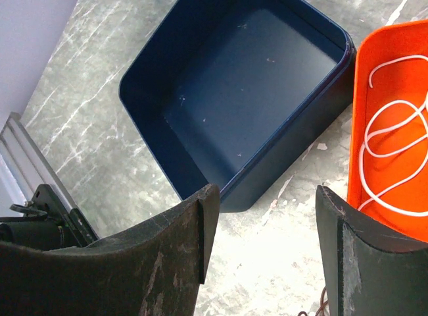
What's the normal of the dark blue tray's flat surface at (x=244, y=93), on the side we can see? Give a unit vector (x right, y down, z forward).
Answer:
(-0.62, -0.14, -0.77)
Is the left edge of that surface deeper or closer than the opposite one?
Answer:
Deeper
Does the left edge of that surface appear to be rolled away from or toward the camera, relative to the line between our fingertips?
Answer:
Away from the camera
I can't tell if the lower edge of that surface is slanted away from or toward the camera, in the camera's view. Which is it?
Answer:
Toward the camera
